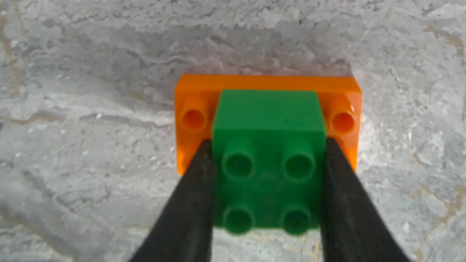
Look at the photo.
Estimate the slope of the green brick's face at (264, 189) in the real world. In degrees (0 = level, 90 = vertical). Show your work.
Normal (right, down, forward): (-0.14, 0.54, -0.83)
Up: (-0.07, 0.58, -0.81)
Result: 5°

